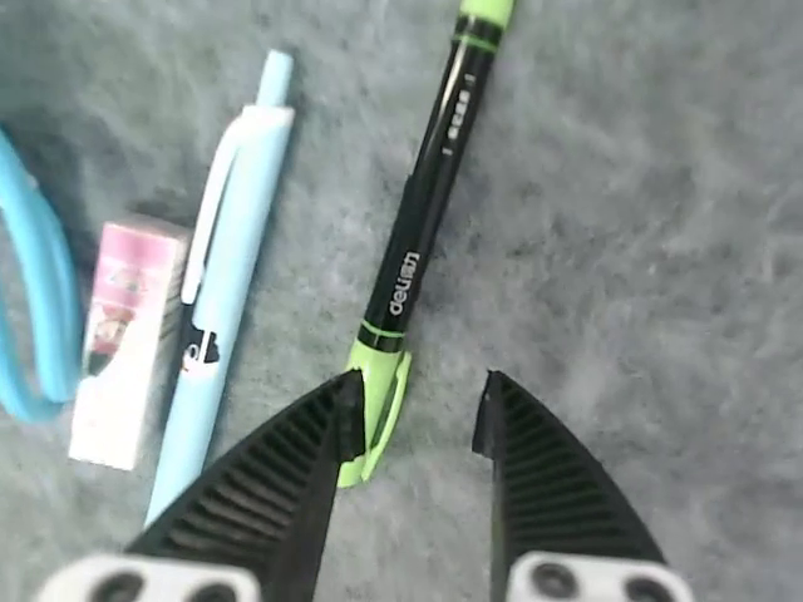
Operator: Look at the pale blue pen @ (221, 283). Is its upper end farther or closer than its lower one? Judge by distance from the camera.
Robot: closer
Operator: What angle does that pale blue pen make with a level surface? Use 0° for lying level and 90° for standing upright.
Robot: 1°
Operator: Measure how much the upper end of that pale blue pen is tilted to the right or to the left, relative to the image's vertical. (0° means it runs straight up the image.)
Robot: 12° right
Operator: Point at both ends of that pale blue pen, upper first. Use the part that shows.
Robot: (271, 49) and (168, 525)
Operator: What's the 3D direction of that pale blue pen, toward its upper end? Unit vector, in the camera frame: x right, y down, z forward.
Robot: x=0.28, y=-0.93, z=-0.24
